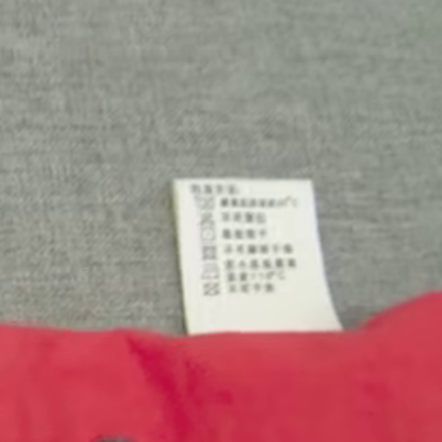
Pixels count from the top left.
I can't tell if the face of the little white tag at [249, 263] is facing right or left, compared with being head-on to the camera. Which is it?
Right.

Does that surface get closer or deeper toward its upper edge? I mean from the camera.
Deeper.

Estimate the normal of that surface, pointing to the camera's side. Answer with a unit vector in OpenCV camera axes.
x=0.45, y=-0.43, z=-0.78

